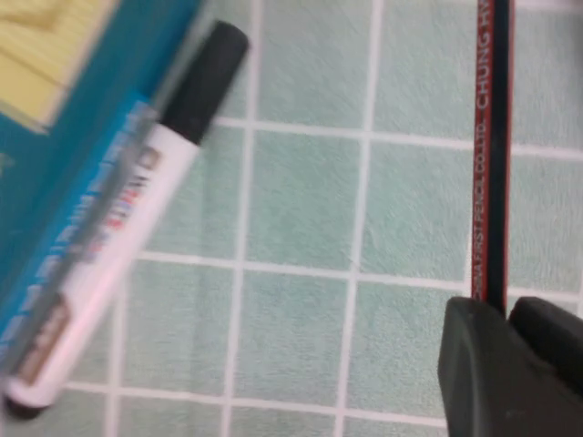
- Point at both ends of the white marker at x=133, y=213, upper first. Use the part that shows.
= x=237, y=29 and x=17, y=415
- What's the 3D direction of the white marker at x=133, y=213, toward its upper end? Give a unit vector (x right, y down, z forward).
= [0.51, -0.86, -0.05]
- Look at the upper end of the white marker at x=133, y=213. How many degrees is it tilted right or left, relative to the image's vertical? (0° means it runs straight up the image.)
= Right by 30°
